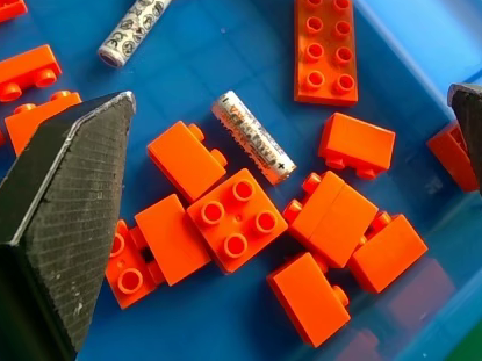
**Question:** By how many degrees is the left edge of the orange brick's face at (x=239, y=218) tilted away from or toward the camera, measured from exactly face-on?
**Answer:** 10° toward.

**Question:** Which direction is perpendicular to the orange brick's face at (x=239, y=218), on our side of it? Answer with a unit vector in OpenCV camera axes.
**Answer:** x=0.17, y=-0.17, z=-0.97

